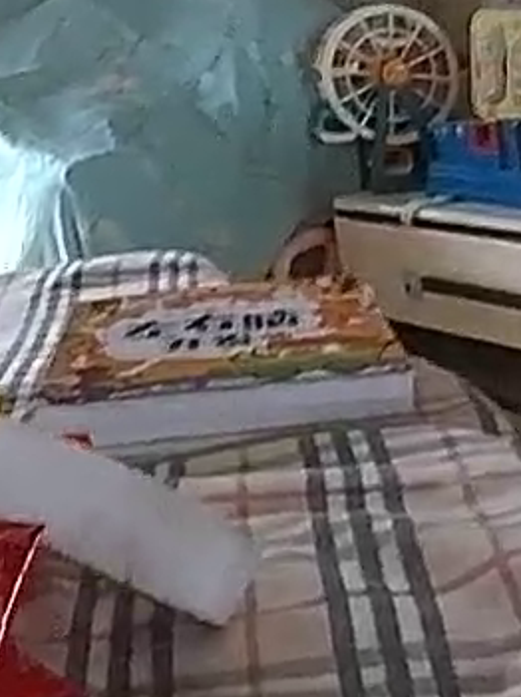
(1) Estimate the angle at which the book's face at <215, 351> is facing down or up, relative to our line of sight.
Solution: 73° up
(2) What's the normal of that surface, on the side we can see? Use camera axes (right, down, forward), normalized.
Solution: [-0.09, -0.95, -0.30]
